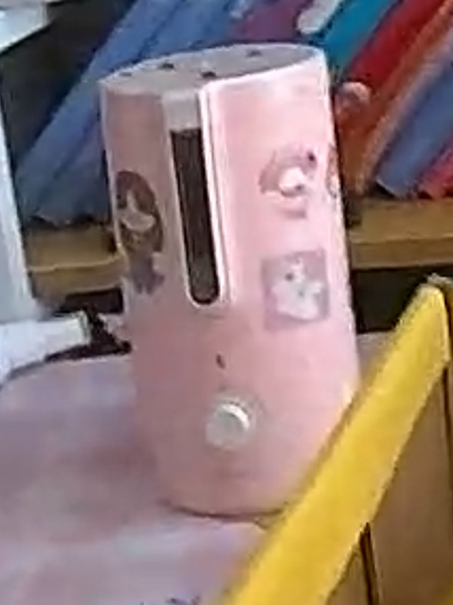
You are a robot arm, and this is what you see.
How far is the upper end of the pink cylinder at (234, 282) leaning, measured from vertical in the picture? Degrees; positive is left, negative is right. 6
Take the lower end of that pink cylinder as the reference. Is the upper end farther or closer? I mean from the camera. Closer.
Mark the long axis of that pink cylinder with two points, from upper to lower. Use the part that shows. (213, 49) and (260, 515)
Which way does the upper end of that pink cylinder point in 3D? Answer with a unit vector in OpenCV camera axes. x=-0.11, y=-0.95, z=-0.29
